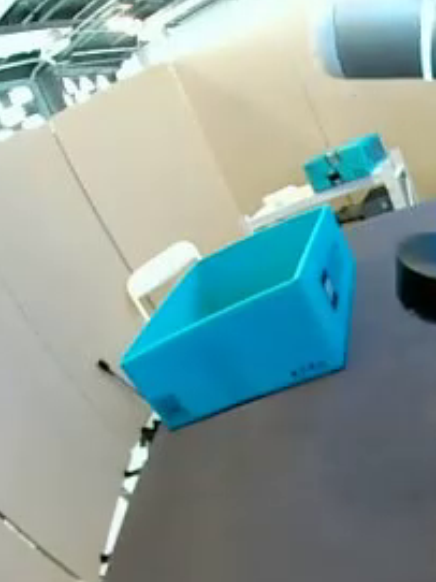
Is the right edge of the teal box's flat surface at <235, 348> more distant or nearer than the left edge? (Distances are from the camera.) nearer
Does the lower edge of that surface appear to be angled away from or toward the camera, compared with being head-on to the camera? away
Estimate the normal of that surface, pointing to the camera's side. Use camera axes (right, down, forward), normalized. [-0.25, 0.44, -0.86]
